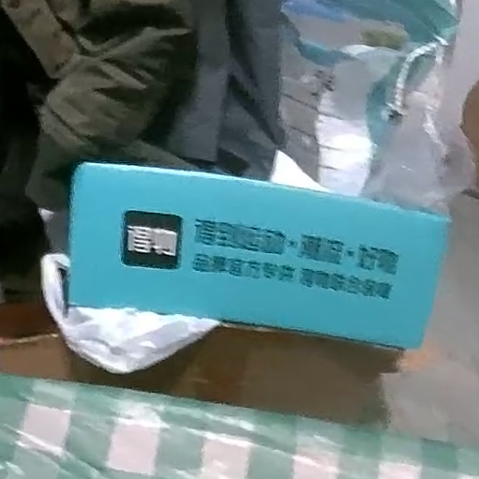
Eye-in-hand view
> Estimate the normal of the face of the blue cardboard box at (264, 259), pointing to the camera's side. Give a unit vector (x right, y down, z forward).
[0.07, 0.25, -0.97]
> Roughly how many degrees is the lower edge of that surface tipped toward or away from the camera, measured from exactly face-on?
Away by 16°
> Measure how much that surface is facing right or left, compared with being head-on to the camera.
Right by 7°
